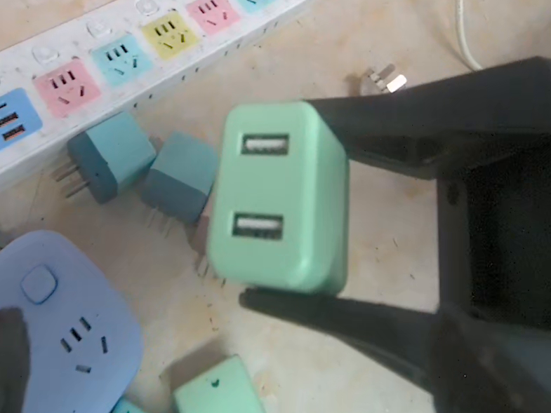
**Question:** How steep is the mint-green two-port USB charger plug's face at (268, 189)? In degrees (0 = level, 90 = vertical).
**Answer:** 36°.

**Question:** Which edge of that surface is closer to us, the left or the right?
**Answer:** Right.

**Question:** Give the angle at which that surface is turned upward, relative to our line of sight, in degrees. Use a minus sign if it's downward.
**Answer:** 11

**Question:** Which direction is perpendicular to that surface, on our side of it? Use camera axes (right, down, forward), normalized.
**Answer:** x=-0.33, y=-0.16, z=-0.93

